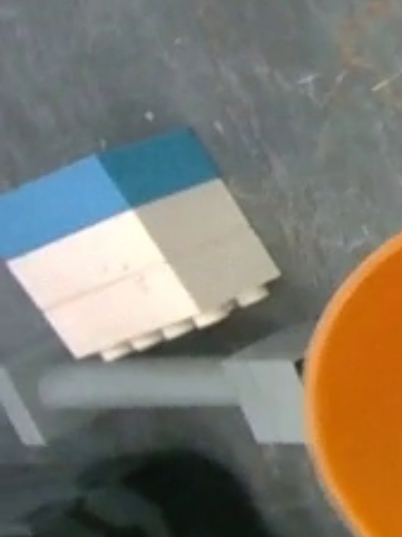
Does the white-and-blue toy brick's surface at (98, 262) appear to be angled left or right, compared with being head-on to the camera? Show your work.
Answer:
Normal (right, down, forward): x=-0.70, y=0.40, z=-0.60
Result: left
